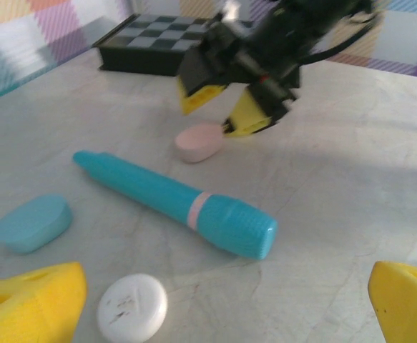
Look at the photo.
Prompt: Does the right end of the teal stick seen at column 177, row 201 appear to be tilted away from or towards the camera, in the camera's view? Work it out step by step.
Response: Ends: right column 272, row 245; left column 74, row 153
Axis, left to right (right, down, forward): [0.82, 0.32, -0.47]
Result: towards

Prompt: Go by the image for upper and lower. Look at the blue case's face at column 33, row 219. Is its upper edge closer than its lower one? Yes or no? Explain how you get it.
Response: Normal (right, down, forward): [-0.03, -0.69, -0.72]
Result: no

